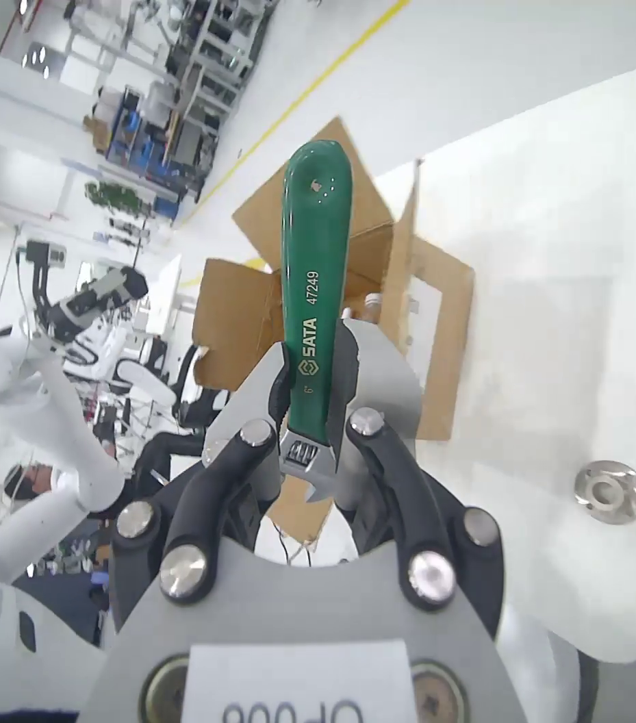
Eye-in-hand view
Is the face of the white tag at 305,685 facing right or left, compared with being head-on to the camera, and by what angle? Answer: 0 degrees
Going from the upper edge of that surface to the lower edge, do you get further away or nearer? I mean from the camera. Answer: nearer
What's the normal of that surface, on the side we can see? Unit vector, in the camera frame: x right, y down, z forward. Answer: (0.01, -0.83, -0.55)
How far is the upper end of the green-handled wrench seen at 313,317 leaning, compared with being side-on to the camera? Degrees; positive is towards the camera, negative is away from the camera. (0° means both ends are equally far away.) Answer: 29
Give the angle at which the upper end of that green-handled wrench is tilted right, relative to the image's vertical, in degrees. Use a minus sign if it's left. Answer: 4
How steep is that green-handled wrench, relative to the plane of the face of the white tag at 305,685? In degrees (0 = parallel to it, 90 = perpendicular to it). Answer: 86 degrees
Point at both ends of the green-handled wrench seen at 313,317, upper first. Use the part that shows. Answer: 323,140 and 303,481
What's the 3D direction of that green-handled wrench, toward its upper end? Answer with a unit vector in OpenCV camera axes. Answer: (0.06, -0.86, -0.50)
